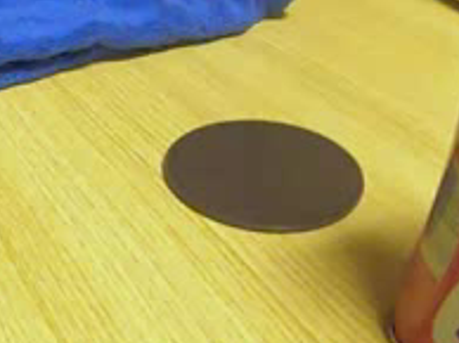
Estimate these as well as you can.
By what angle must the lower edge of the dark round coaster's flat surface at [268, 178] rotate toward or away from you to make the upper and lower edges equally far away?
Turn it away from me by 56°.
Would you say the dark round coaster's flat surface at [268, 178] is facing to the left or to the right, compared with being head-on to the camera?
Right.
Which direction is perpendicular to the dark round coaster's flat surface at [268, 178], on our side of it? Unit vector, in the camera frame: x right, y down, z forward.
(0.10, -0.83, -0.55)
